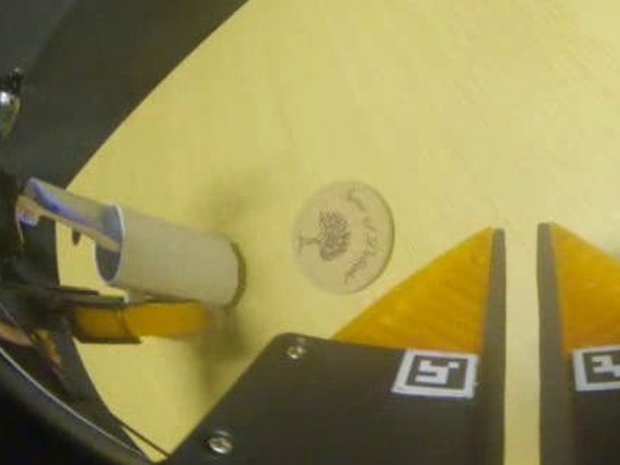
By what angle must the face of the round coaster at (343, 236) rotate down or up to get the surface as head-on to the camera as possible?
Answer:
turn it down by 18 deg
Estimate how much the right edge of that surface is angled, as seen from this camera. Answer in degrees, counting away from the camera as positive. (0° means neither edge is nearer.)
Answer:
-38
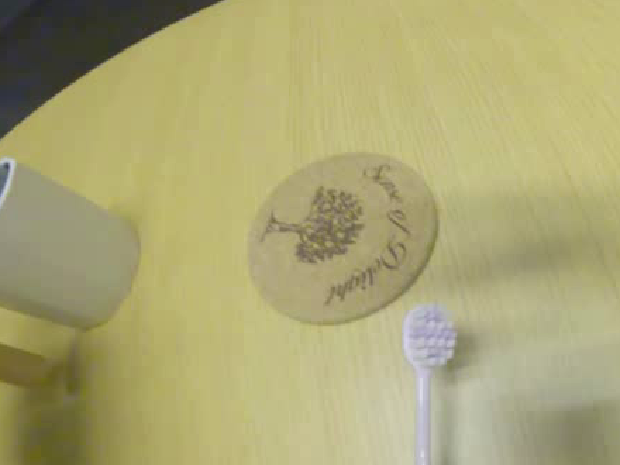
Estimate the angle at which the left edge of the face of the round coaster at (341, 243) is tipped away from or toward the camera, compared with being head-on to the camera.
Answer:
away by 21 deg
